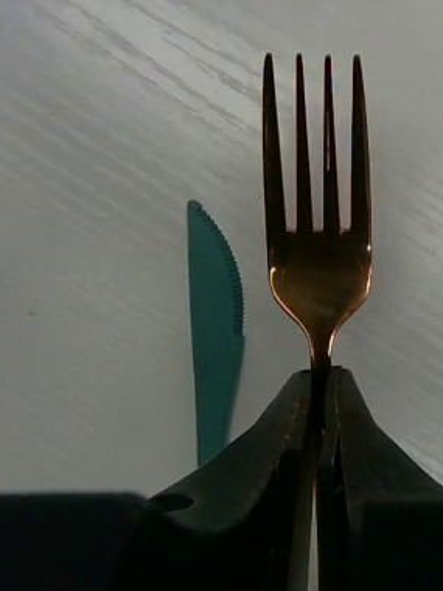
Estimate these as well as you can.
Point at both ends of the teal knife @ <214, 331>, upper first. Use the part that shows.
<211, 201> and <218, 462>
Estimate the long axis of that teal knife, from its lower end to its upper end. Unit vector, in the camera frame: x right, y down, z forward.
[-0.02, -0.98, -0.21]
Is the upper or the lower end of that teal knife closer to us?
Upper.
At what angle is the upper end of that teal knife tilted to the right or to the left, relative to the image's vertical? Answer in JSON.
{"direction": "left", "degrees": 1}
